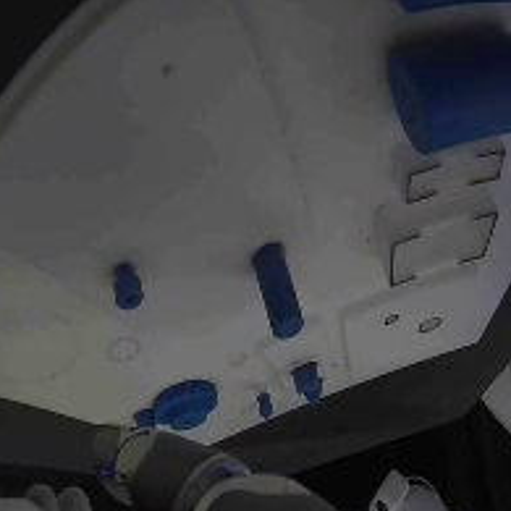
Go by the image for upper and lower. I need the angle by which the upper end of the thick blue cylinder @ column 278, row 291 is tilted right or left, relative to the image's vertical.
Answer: 16 deg left
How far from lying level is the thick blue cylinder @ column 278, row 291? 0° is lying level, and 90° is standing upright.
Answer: 86 deg
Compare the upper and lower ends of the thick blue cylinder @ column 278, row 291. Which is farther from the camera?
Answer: upper
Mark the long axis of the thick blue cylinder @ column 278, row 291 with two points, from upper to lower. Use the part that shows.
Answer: column 264, row 245 and column 290, row 337
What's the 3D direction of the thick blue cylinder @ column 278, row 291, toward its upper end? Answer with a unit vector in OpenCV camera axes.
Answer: [-0.28, -0.80, 0.54]
